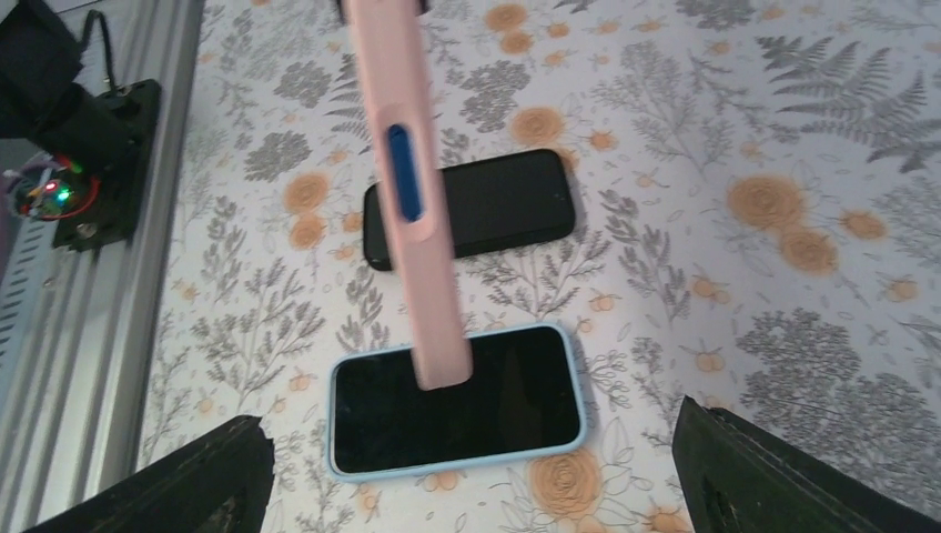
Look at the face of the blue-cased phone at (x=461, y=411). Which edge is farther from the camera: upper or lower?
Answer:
upper
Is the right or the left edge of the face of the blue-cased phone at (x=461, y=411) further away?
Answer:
left
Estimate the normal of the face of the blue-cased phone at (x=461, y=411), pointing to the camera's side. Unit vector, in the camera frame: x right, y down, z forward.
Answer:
x=-0.19, y=-0.47, z=-0.86
